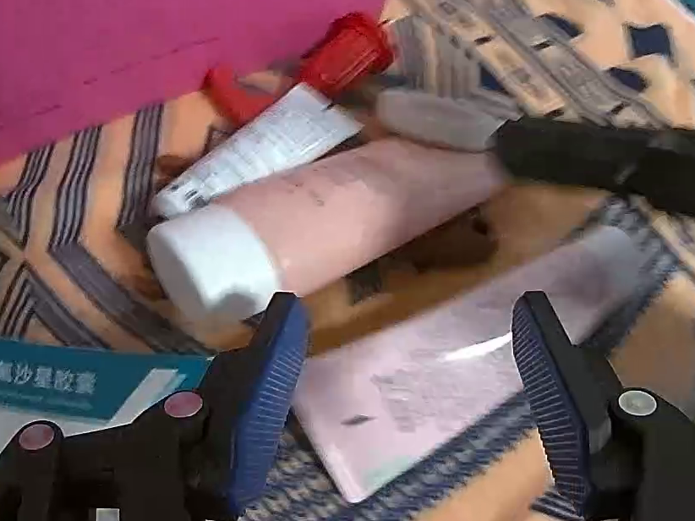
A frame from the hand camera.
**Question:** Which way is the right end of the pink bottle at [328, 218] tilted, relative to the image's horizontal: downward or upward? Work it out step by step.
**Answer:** Ends: right [496, 151]; left [160, 284]
Result: upward

